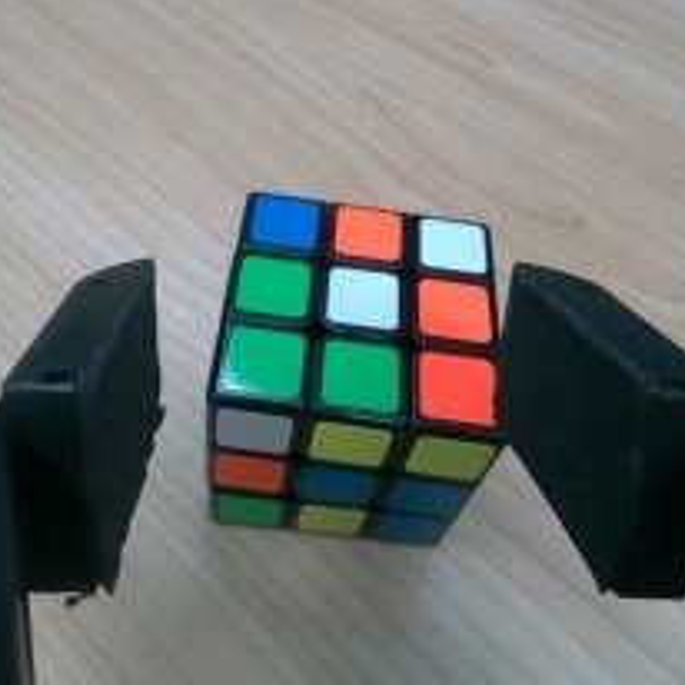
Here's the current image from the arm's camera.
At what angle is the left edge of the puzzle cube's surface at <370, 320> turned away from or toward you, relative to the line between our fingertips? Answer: 3 deg toward
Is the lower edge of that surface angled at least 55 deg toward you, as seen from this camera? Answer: no
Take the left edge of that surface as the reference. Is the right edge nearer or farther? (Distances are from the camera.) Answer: farther
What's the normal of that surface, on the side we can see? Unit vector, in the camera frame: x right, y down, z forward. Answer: (0.15, -0.56, -0.81)
